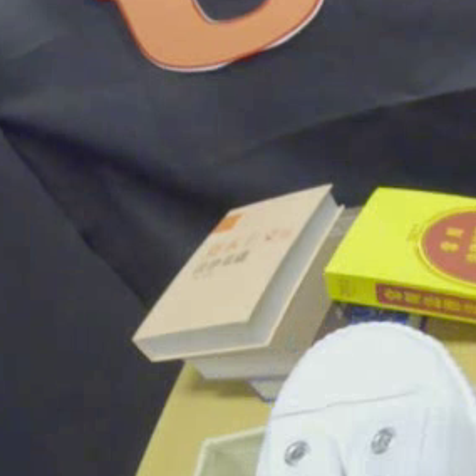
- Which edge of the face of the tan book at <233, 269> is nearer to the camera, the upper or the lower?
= Lower.
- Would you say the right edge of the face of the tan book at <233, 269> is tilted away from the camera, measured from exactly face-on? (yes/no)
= No.
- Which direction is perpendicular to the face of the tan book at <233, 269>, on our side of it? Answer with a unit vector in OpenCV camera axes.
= (-0.50, -0.78, -0.38)
